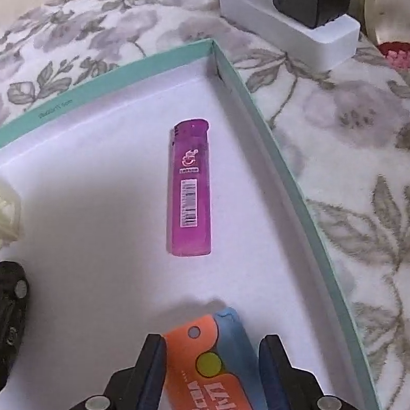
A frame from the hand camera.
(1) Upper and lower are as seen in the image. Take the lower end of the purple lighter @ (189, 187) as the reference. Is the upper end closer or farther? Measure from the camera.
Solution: Farther.
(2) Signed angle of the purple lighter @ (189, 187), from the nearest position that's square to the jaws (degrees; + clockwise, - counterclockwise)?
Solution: -2
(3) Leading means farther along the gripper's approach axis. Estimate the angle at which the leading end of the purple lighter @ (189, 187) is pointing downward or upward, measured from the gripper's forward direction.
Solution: 59 degrees upward.
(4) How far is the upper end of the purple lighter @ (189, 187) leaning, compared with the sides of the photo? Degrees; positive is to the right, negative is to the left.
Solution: 0
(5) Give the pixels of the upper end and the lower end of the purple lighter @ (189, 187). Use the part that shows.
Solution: (189, 119) and (190, 256)
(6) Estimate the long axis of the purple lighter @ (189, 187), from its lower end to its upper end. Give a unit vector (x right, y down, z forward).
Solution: x=-0.02, y=-0.90, z=0.43
